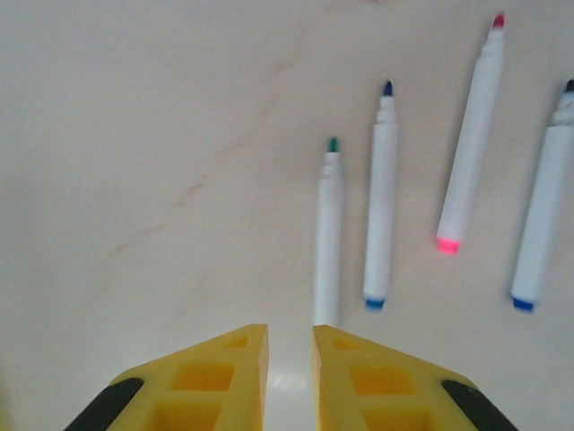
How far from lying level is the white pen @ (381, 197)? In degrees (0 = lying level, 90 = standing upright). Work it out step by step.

Ends: upper (388, 81); lower (374, 309)
Axis, lower to upper (right, down, forward): x=0.03, y=-0.99, z=-0.14
Up: x=-0.06, y=0.17, z=-0.98
Result: 2°

